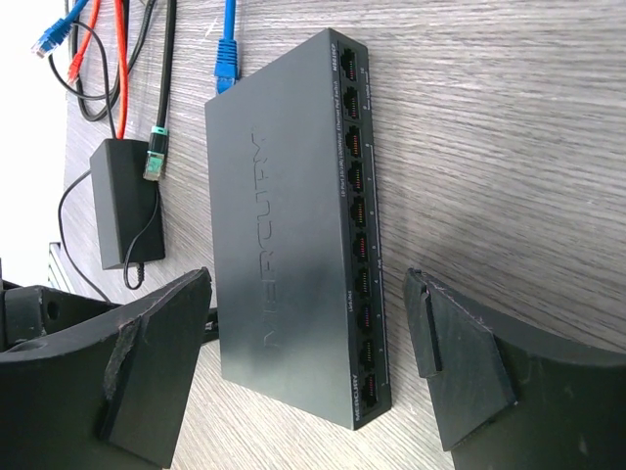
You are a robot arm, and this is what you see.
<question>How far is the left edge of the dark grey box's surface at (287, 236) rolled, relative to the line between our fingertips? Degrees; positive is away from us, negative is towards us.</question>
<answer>46</answer>
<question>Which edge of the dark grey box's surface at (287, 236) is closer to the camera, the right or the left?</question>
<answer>right</answer>
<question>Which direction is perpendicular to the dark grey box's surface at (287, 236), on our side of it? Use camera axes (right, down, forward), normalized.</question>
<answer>[-0.72, 0.03, -0.70]</answer>
